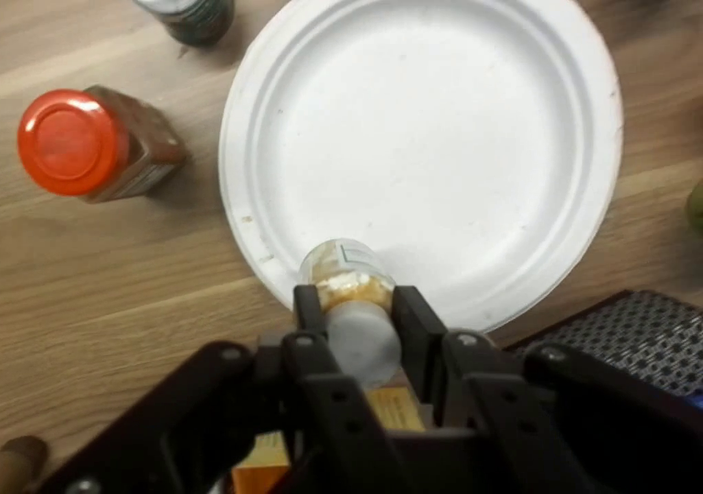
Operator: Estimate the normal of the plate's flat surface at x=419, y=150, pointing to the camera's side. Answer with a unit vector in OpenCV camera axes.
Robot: x=0.06, y=0.18, z=-0.98
